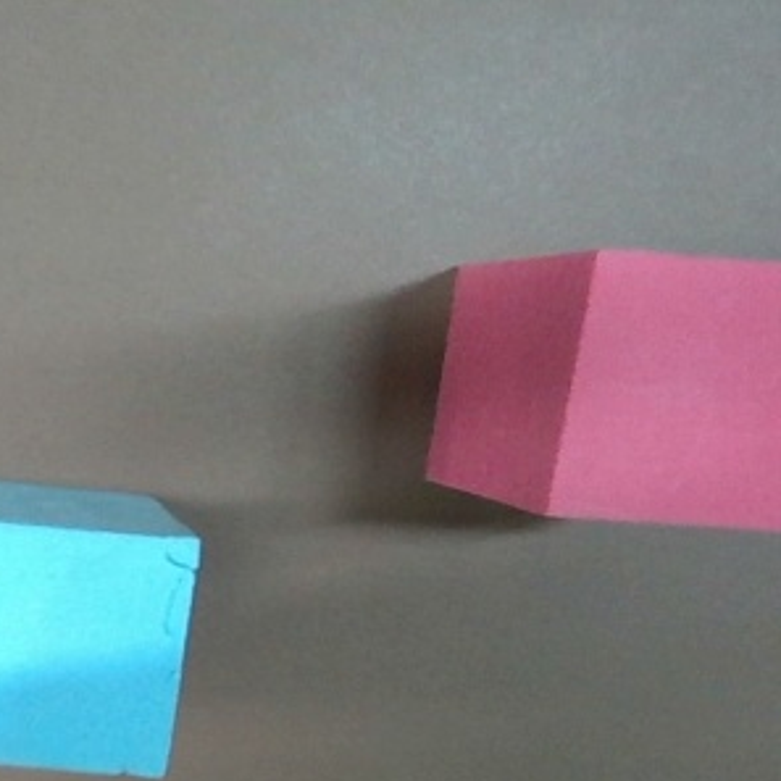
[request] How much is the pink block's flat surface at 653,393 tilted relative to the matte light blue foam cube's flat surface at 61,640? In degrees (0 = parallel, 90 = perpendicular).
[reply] 2°.
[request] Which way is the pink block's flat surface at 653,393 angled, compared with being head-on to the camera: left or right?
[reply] Right.
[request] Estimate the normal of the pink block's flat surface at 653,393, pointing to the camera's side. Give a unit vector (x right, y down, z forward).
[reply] [0.38, 0.07, -0.92]
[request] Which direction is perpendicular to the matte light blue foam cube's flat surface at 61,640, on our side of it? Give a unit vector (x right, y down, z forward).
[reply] [0.41, 0.06, -0.91]
